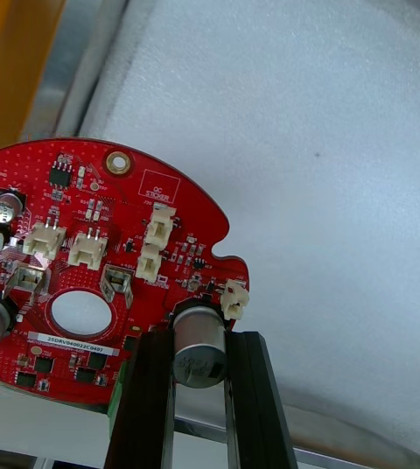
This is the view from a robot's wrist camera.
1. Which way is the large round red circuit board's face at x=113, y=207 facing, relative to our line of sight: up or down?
Down.
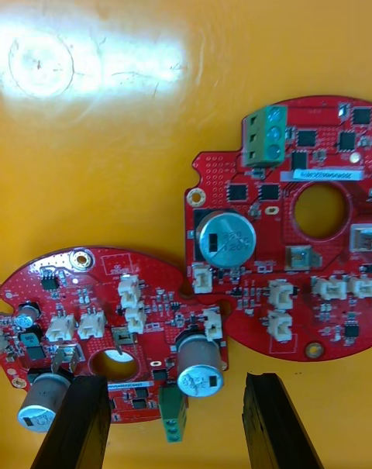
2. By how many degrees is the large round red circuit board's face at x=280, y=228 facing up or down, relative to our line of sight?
6° down.
